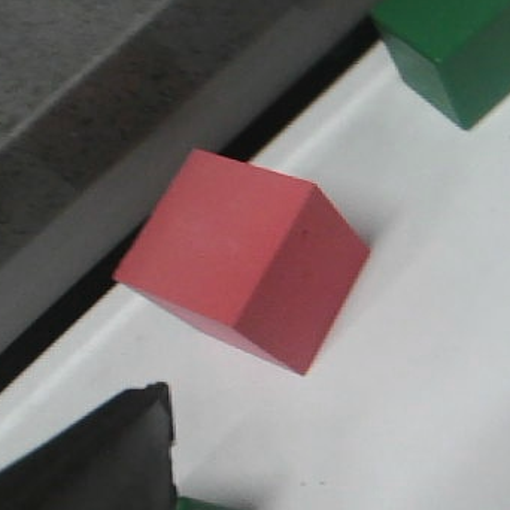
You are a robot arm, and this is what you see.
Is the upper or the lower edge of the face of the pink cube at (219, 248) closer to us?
lower

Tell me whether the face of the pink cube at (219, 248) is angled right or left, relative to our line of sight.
left

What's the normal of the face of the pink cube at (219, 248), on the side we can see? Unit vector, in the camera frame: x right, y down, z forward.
[-0.48, -0.42, -0.77]

